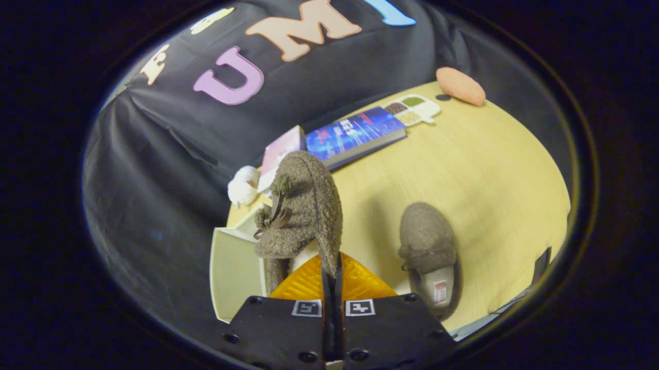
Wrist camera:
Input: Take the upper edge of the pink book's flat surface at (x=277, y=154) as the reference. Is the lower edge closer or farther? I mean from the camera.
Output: closer
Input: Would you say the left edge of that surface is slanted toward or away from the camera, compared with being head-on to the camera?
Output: away from the camera
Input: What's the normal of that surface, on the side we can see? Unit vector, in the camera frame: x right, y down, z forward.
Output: (-0.50, -0.51, -0.70)
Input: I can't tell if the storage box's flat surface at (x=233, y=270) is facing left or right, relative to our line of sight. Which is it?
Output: right
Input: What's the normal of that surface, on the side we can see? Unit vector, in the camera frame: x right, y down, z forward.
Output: (0.85, -0.39, -0.34)
